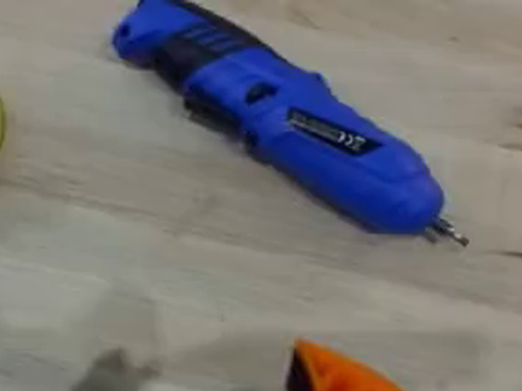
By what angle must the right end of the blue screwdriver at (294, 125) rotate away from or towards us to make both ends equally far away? turn it 4° away from us
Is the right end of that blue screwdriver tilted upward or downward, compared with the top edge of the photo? down
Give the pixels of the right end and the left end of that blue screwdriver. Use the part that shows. (464, 246) and (129, 7)
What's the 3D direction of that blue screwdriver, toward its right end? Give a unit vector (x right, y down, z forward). [0.80, 0.60, -0.04]
